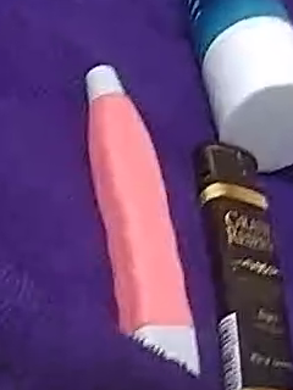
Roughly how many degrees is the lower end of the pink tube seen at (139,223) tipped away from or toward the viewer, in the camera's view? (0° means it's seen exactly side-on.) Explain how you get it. Ends: lower (167,381); upper (96,67)
Axis, upper to lower (right, down, forward): [0.24, 0.81, -0.53]
Result: 32° toward the viewer
